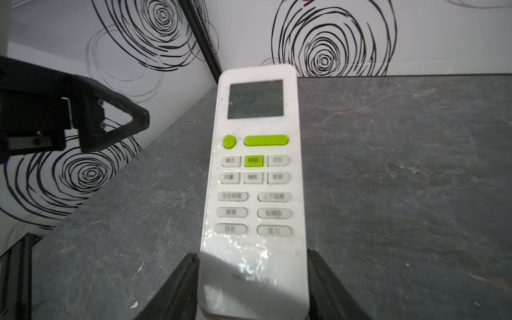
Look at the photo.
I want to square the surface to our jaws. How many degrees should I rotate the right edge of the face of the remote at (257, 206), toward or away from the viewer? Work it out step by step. Normal (right, down, forward): [-0.14, -0.34, -0.93]
Line between the fingertips: [1.00, 0.00, 0.04]
Result: turn it 10° away from the viewer
